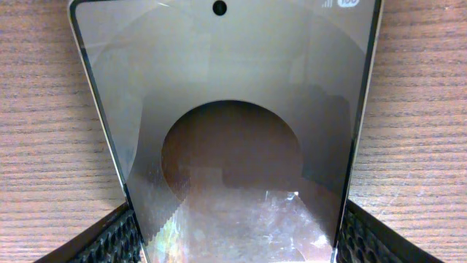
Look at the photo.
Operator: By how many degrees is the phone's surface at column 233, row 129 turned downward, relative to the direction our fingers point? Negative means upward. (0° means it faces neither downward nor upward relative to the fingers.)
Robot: -2
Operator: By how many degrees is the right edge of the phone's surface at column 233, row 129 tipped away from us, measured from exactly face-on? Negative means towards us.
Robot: -3
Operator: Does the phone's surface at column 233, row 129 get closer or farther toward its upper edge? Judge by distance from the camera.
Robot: Closer
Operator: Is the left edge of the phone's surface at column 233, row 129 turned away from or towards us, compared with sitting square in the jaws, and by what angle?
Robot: Away by 2°
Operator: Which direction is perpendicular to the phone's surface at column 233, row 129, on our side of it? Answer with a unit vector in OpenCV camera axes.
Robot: x=-0.05, y=0.40, z=-0.91
